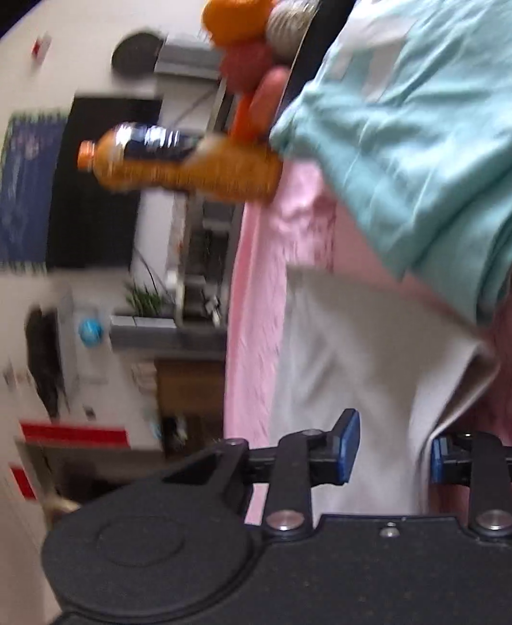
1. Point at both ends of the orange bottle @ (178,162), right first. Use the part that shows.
(279,181) and (78,152)
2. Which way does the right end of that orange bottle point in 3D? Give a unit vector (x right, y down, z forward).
x=0.98, y=0.10, z=0.20
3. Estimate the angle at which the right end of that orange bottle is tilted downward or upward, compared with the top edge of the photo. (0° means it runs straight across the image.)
Downward by 8 degrees
